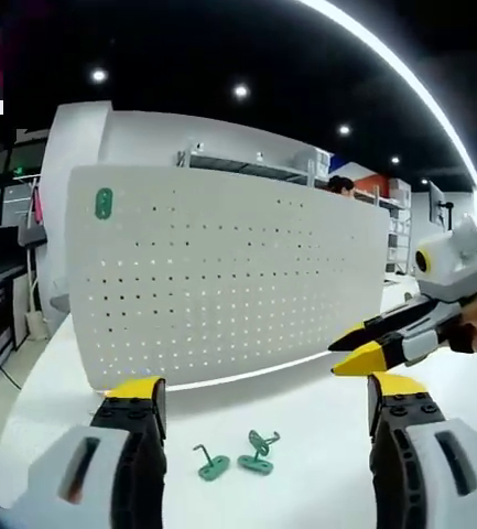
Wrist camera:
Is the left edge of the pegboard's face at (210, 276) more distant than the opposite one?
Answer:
Nope
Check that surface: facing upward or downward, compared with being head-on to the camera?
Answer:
Down
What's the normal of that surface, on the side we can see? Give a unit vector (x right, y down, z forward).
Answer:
[0.38, 0.14, -0.91]
